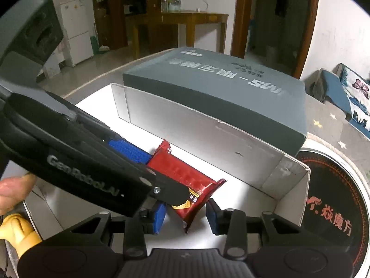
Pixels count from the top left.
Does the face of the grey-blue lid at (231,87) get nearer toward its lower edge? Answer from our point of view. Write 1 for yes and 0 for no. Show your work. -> Normal (right, down, forward): (0.00, -0.71, -0.70)
Result: 1
